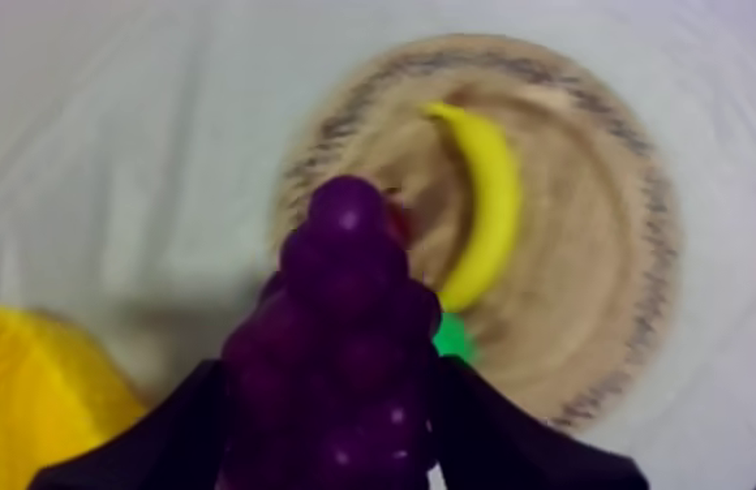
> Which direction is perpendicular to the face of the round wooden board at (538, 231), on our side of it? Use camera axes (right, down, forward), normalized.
[-0.03, -0.08, -1.00]
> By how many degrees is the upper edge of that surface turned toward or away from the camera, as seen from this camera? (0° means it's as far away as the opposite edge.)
6 degrees away from the camera
